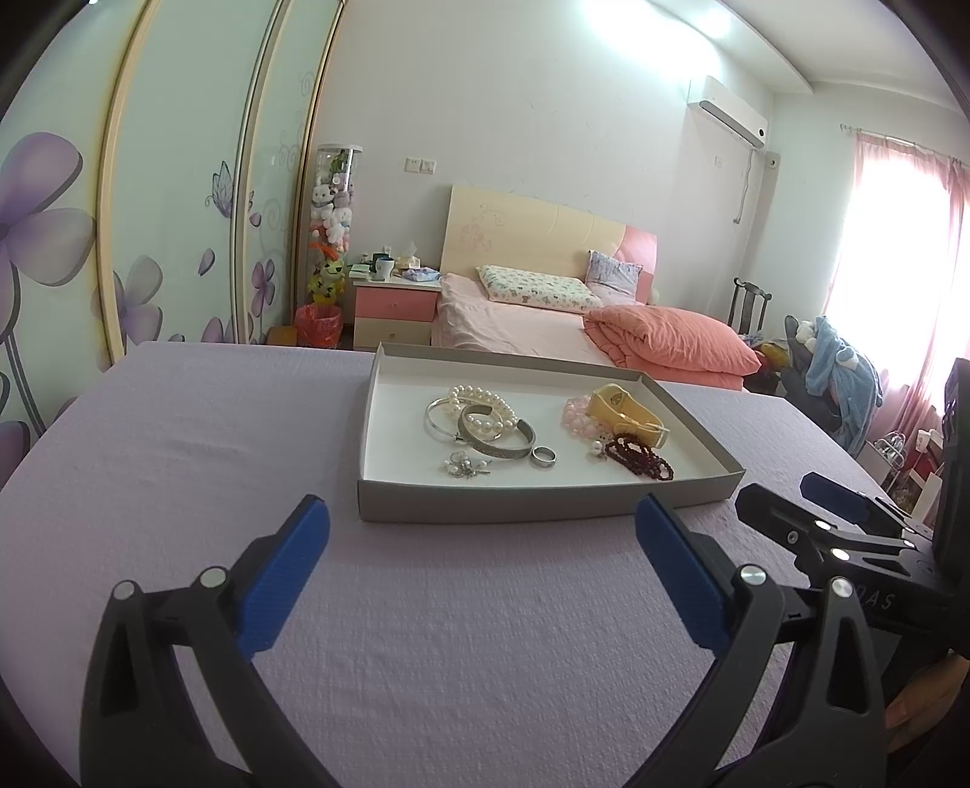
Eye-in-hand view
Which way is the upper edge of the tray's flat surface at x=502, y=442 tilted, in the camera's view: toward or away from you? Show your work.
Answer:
Normal (right, down, forward): [0.19, -0.84, -0.50]
Result: away
